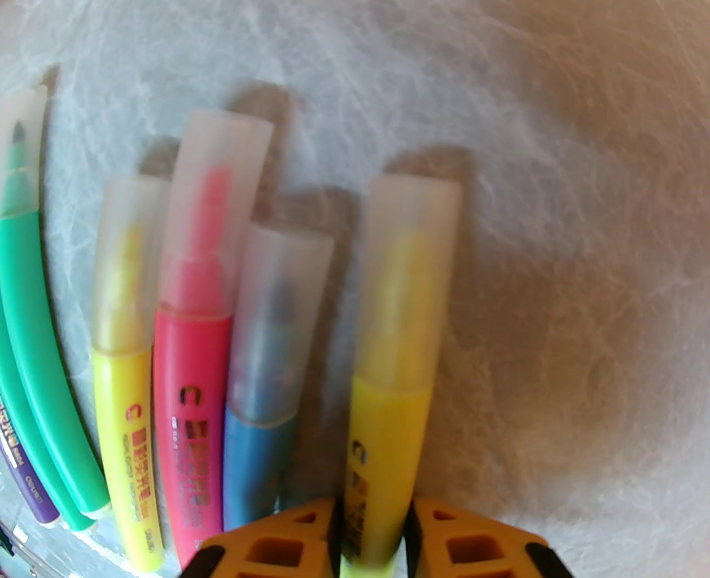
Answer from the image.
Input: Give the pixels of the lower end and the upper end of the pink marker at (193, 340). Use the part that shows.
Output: (198, 567) and (235, 114)
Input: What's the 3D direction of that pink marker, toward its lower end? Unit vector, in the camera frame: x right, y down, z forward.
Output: [-0.22, 0.96, 0.17]
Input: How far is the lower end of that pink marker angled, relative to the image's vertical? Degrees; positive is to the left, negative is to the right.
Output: 5
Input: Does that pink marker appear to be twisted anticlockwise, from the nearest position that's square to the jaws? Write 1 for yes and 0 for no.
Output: 0
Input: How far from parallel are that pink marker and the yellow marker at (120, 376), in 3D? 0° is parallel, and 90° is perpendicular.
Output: 2 deg
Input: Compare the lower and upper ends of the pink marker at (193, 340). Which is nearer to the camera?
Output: Upper
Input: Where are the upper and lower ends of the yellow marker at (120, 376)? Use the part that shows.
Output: (137, 175) and (152, 571)
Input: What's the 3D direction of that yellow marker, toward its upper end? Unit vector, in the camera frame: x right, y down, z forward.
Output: [0.23, -0.95, -0.19]
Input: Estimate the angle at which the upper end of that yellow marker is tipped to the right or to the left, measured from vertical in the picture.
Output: 2 deg left
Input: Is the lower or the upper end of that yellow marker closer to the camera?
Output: Upper
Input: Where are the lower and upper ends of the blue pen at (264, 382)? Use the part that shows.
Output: (249, 534) and (291, 228)
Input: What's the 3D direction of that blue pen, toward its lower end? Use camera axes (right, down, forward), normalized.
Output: [-0.21, 0.97, 0.11]
